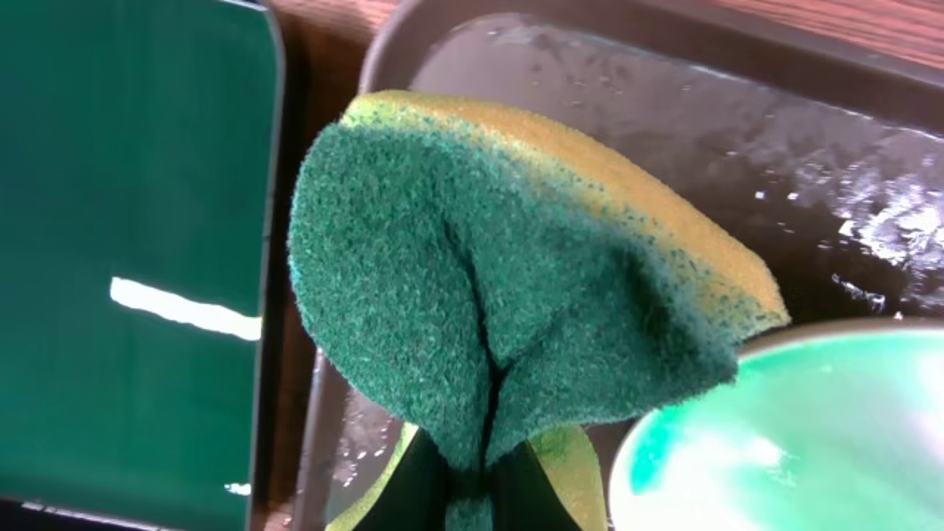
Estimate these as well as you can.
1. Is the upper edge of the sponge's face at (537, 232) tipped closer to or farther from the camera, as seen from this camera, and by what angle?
Closer by 4°.
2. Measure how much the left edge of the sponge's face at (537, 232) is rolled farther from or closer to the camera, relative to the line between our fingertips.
Farther by 8°.
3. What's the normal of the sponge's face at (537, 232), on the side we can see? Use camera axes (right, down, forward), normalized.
(-0.14, 0.14, -0.98)
